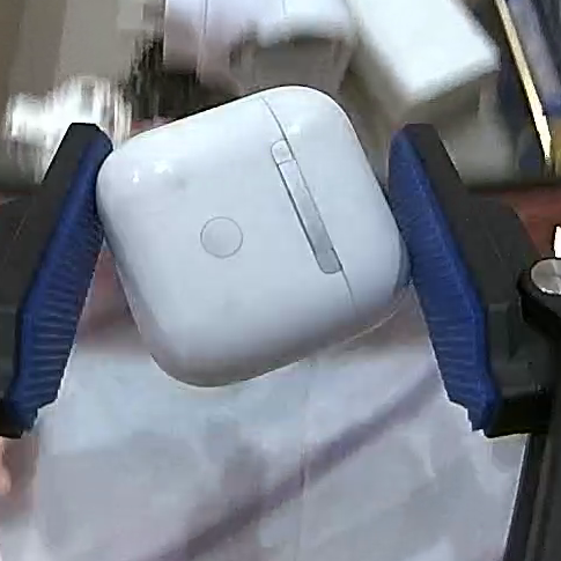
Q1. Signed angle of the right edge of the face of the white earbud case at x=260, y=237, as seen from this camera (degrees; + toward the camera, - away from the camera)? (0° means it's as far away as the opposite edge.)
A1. -6

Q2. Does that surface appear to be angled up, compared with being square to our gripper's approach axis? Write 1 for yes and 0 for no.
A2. 1

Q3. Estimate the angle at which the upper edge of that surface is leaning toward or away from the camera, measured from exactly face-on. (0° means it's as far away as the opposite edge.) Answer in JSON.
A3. {"direction": "away", "degrees": 7}

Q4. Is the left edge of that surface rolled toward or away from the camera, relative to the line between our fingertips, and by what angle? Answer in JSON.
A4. {"direction": "toward", "degrees": 3}

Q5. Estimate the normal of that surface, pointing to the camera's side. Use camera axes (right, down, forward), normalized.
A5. [0.12, -0.07, -0.99]

